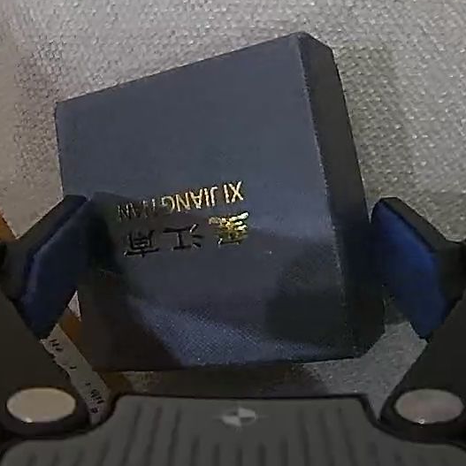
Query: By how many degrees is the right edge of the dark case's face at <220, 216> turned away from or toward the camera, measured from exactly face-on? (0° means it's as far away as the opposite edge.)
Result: 25 deg toward the camera
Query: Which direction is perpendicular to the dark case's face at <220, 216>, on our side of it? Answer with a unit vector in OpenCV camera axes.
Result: [-0.40, 0.01, -0.92]
